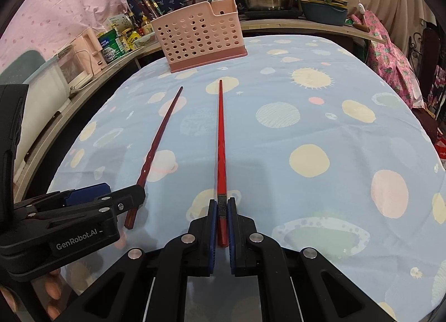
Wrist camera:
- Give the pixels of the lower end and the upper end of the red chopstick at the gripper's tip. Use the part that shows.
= [222, 247] and [220, 79]
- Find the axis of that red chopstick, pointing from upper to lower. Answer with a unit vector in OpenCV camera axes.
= (0.02, 0.77, -0.64)
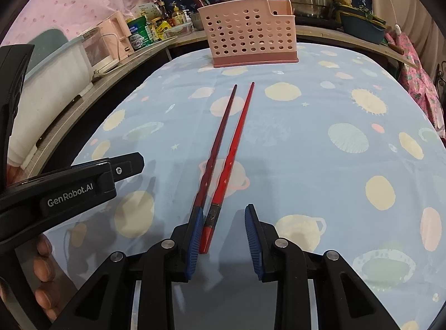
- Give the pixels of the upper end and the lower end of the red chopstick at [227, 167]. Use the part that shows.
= [253, 82] and [201, 253]
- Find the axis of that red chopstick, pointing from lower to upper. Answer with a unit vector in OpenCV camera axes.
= (0.26, -0.79, 0.56)
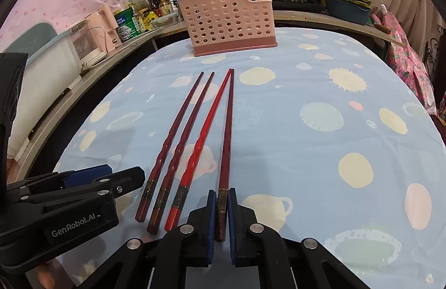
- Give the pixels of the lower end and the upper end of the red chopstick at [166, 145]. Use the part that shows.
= [138, 221] and [203, 71]
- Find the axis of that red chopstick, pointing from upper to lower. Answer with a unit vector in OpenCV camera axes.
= (-0.16, 0.77, -0.62)
